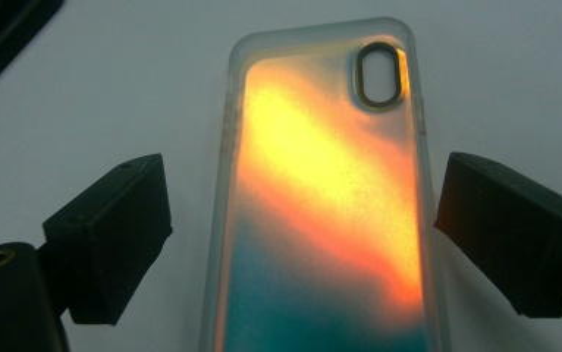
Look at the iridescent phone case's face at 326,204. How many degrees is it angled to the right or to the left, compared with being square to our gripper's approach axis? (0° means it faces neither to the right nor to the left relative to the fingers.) 13 degrees to the left
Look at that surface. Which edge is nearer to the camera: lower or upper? the lower edge
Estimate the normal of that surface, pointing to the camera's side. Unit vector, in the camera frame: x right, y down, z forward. (-0.18, -0.35, -0.92)
